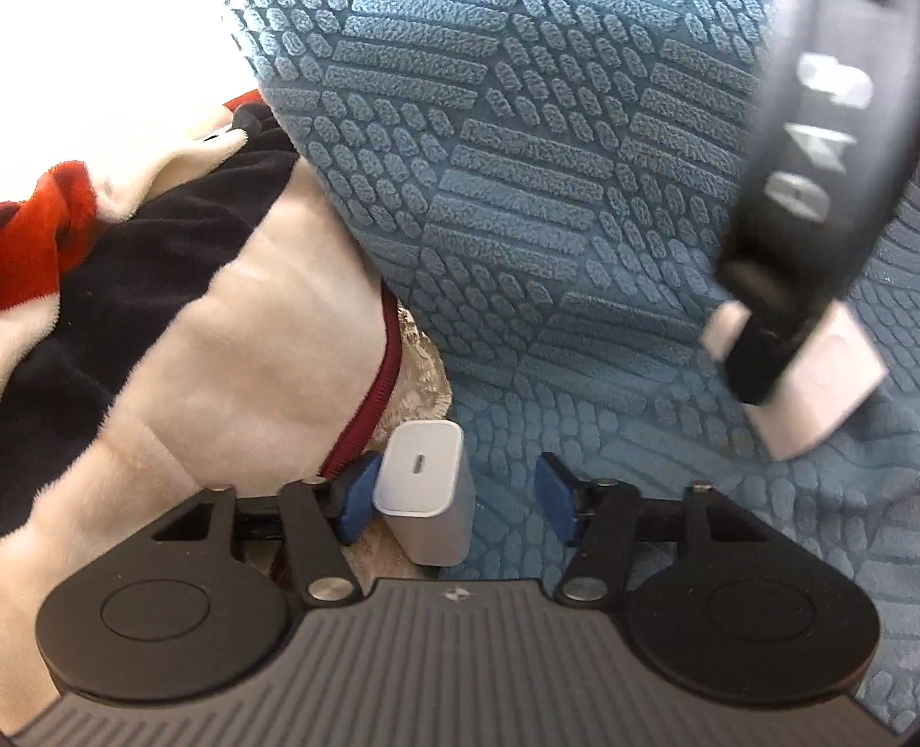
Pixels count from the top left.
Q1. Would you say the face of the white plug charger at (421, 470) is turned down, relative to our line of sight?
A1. nope

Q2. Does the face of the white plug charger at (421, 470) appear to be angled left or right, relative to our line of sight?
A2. left

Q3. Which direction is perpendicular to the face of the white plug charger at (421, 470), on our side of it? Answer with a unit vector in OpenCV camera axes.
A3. x=-0.14, y=-0.71, z=-0.70

